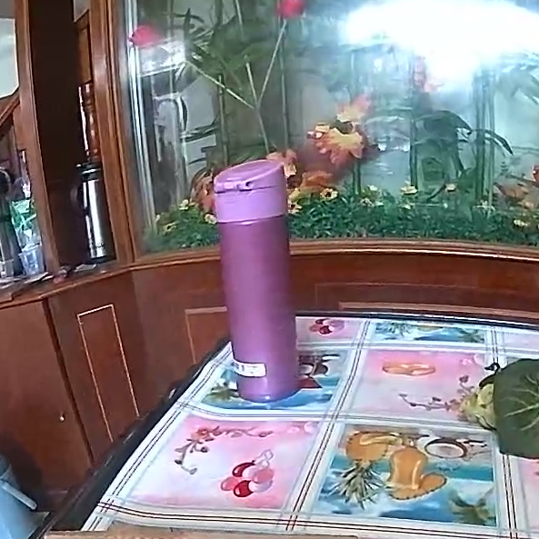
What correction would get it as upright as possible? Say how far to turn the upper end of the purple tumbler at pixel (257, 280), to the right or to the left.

0°

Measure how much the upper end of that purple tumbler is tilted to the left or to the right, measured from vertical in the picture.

6° left

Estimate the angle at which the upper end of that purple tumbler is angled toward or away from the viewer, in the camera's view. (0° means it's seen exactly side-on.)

14° toward

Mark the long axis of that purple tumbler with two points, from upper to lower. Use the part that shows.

(247, 161) and (270, 400)

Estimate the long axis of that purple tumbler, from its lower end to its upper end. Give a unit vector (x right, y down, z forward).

x=-0.10, y=-0.97, z=-0.21

